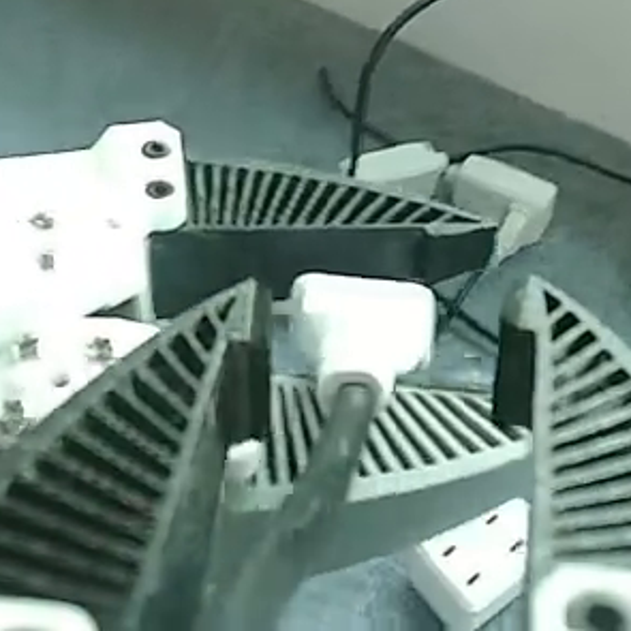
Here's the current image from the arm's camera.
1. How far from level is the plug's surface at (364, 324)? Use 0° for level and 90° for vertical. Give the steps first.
Normal (right, down, forward): [0.00, -0.80, -0.60]
Up: [0.12, -0.61, -0.78]
Result: 17°
